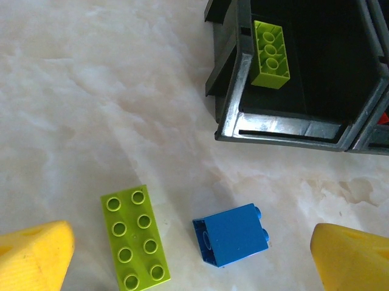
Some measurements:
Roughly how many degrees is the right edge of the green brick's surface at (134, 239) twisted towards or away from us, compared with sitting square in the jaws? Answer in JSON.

{"direction": "away", "degrees": 13}

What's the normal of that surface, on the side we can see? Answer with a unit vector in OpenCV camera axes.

(0.24, -0.35, -0.90)

